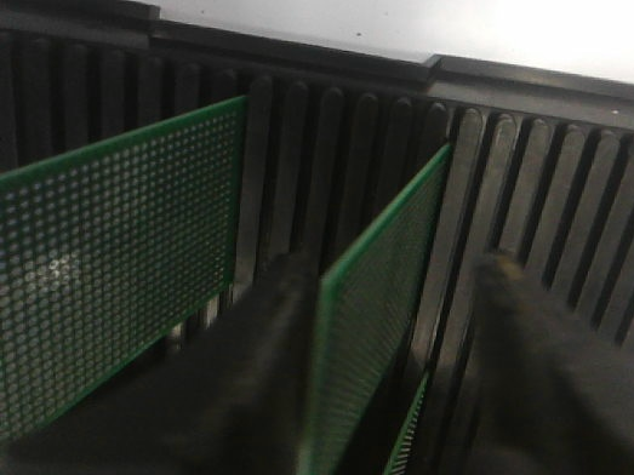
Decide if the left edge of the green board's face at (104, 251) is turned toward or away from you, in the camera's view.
Toward.
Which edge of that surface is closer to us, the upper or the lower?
Upper.
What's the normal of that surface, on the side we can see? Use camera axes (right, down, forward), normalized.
[0.86, 0.34, -0.37]
